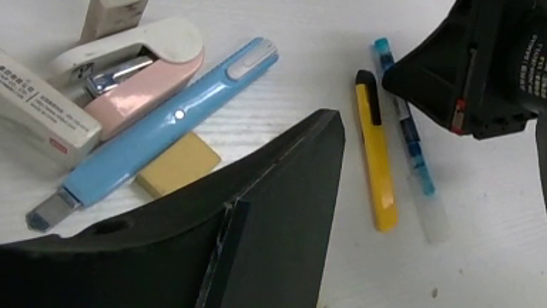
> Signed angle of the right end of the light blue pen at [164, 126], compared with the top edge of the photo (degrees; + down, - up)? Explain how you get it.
Ends: right [273, 43]; left [30, 228]
Result: -37
